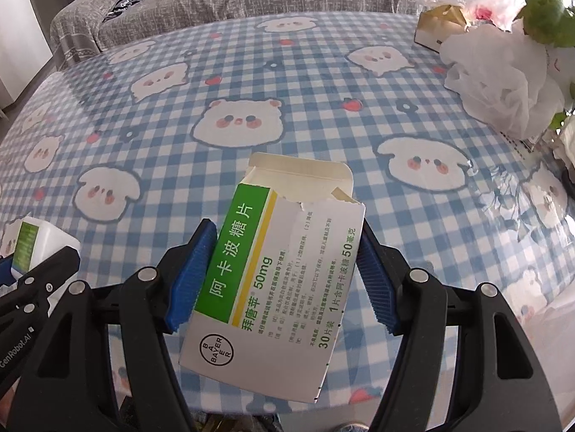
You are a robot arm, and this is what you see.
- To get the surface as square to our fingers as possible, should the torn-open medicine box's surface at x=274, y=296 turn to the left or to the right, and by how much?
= turn it 4° right
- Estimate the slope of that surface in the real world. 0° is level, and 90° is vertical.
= 8°
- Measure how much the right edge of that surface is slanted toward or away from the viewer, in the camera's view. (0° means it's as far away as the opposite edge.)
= 5° toward
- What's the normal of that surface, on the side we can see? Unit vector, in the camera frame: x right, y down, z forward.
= x=-0.05, y=-0.30, z=-0.95
